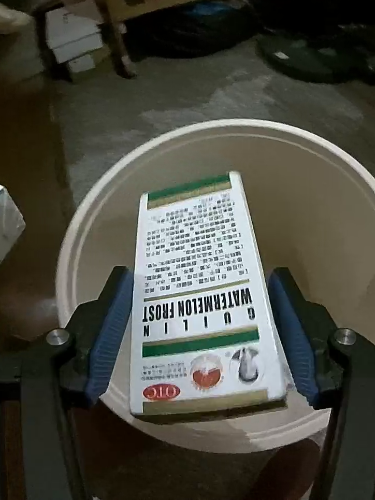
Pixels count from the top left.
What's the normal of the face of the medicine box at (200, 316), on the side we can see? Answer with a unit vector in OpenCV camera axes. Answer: [-0.29, -0.53, -0.80]
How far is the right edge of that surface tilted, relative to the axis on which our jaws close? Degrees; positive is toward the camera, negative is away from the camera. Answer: 16
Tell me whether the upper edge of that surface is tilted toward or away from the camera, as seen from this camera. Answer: Away from the camera
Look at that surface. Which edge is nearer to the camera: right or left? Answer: The right edge
